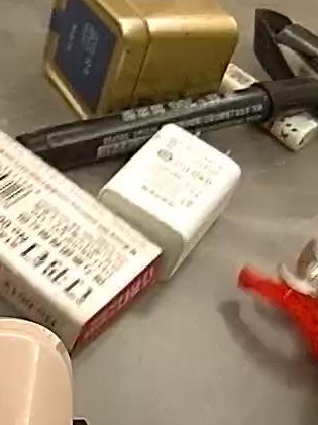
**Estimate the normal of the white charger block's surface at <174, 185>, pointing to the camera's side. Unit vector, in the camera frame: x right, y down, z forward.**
x=0.29, y=-0.65, z=-0.70

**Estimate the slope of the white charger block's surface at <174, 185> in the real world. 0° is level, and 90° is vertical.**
3 deg

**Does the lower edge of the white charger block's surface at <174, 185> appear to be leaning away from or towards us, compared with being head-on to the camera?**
towards

